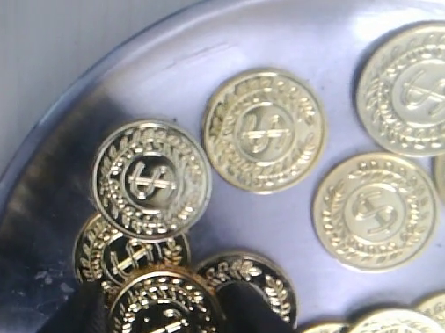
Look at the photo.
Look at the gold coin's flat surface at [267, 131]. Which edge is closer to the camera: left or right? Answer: Left.
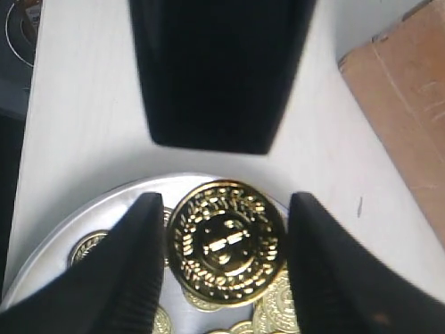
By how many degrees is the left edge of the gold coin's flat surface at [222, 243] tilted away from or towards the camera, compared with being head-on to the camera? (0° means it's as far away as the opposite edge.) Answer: 0 deg.
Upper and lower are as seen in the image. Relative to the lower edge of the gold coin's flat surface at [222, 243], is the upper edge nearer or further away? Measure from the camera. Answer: Nearer.
